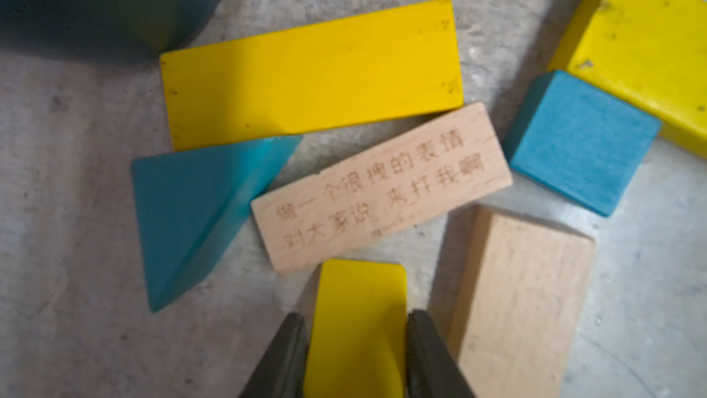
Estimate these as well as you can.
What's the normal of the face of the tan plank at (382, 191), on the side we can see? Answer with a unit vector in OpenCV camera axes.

x=-0.10, y=0.18, z=-0.98

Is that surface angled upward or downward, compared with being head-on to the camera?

Downward.

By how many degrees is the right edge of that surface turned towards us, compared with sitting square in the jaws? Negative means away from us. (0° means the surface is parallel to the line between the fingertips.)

6

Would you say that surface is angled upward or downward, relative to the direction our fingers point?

Upward.

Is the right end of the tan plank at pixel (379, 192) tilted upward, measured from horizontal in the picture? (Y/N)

Y

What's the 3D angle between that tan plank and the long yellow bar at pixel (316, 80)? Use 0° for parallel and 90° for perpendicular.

13°.

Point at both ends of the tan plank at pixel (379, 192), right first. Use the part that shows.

(499, 141) and (262, 241)

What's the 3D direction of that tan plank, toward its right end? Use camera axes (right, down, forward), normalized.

x=0.92, y=-0.36, z=-0.16

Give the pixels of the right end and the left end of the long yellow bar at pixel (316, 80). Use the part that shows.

(458, 50) and (164, 112)

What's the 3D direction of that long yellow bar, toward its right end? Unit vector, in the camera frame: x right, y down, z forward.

x=0.98, y=-0.15, z=-0.12

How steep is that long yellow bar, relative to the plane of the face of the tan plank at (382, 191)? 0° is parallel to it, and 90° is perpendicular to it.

0°.

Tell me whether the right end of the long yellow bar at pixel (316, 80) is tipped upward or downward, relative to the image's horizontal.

Upward.

